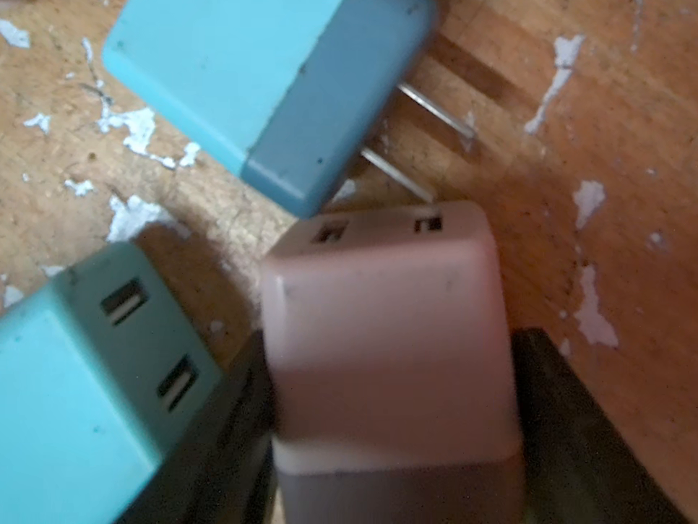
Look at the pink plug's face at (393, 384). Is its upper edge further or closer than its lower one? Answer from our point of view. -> closer
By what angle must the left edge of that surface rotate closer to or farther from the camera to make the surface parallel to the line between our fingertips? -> 0°
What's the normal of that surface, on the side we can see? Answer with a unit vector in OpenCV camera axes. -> [-0.10, 0.34, -0.94]
